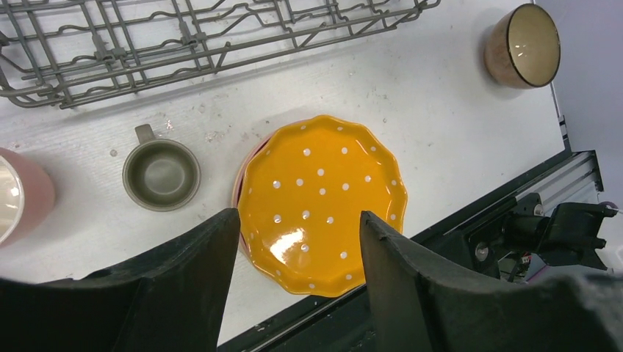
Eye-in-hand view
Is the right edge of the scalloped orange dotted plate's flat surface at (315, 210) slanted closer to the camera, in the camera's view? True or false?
False.
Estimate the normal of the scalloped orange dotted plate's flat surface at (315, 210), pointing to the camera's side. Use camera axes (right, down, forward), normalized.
(0.33, -0.01, -0.94)
